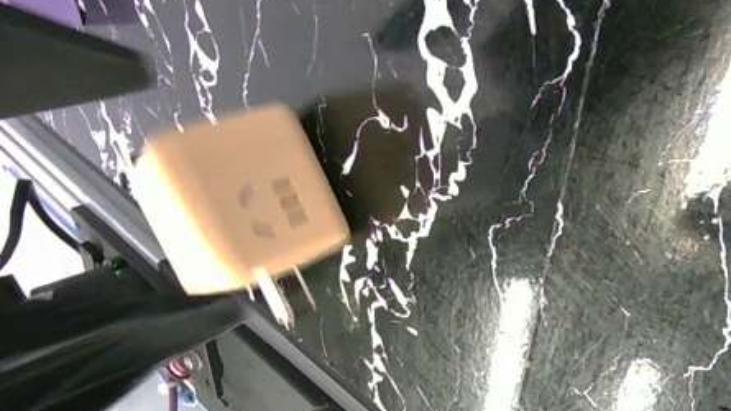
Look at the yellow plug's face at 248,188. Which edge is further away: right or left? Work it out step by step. Normal (right, down, forward): [0.45, -0.19, -0.87]
Result: The right edge.
